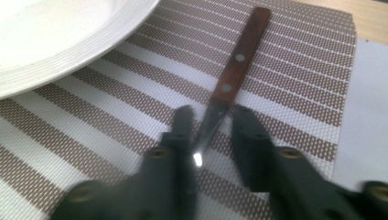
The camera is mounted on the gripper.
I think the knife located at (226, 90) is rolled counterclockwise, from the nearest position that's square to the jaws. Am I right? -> No.
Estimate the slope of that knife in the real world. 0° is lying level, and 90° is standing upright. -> 3 degrees.
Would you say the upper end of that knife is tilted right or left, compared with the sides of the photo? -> Right.
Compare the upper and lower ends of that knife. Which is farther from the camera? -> Upper.
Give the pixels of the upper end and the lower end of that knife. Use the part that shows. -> (264, 7) and (193, 162)
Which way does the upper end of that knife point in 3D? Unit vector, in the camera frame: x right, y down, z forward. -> x=0.42, y=-0.81, z=0.42
